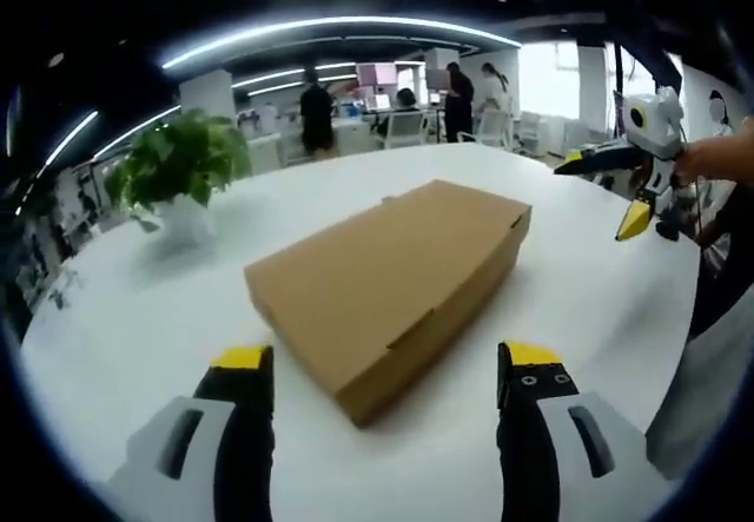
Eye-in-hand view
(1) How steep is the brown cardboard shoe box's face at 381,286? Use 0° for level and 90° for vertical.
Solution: 1°
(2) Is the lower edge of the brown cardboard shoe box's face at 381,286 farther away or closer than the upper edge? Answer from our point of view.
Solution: closer
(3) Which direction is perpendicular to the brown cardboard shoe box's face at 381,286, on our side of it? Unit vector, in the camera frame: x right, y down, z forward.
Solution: (-0.08, -0.80, -0.59)
